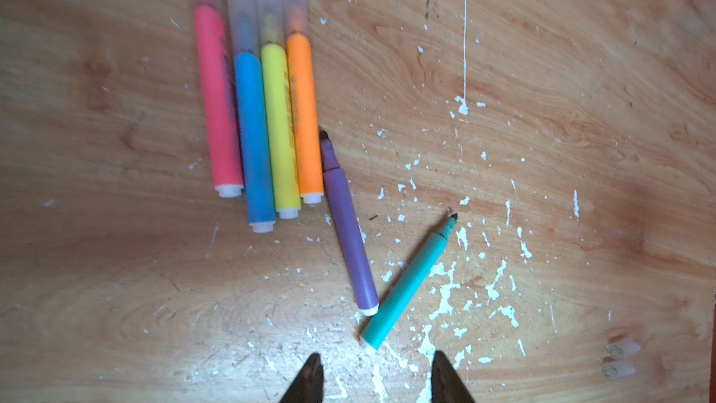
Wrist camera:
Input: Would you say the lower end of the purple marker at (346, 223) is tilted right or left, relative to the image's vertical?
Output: right
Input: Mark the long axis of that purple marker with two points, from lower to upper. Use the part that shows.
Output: (371, 315) and (320, 129)
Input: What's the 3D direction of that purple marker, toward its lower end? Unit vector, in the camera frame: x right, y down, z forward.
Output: [0.27, 0.96, 0.04]
